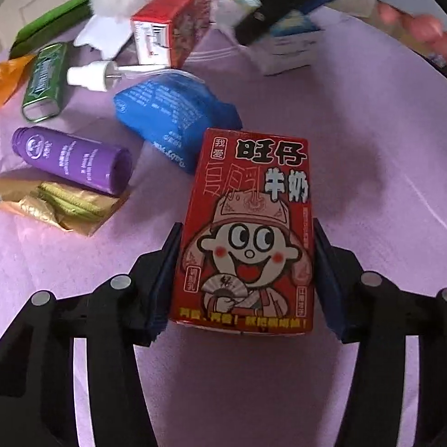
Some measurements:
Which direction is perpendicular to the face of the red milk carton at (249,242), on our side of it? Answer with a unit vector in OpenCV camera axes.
(-0.03, -0.37, -0.93)
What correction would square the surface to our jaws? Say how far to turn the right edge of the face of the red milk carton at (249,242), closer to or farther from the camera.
Turn it closer to the camera by 2 deg
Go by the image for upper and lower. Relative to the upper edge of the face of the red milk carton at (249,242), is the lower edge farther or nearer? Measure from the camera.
Nearer
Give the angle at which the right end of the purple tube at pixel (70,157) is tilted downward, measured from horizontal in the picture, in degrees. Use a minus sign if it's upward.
20
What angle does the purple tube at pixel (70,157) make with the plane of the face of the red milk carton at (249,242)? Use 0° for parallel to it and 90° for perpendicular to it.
0 deg
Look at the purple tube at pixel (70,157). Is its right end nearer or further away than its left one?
Nearer
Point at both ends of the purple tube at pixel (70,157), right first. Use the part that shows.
(130,177) and (12,135)
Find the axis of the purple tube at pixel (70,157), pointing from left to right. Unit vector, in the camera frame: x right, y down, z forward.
(0.96, 0.26, -0.13)
